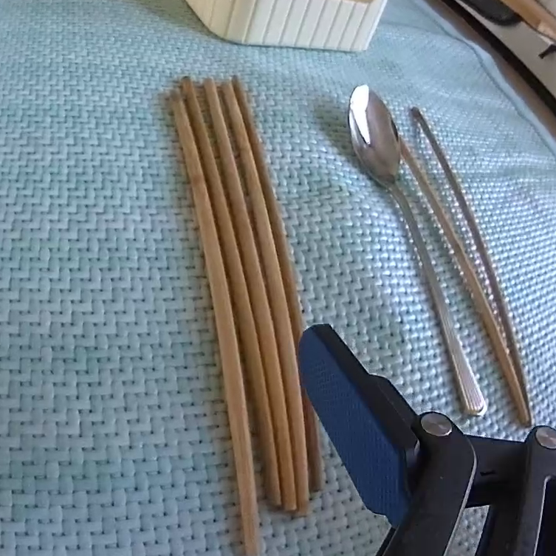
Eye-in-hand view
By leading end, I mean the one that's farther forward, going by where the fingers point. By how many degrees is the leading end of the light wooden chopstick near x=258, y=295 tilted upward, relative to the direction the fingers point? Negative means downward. 33
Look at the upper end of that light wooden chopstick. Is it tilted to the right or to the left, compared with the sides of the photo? Left.
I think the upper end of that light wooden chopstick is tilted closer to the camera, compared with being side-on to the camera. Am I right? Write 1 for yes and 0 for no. 0
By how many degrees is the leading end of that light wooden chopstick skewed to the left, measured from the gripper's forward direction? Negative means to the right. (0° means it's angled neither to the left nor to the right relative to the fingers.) 0
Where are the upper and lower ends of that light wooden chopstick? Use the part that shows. x=206, y=79 and x=289, y=511
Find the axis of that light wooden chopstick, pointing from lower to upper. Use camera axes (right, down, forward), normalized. [-0.21, -0.85, 0.48]
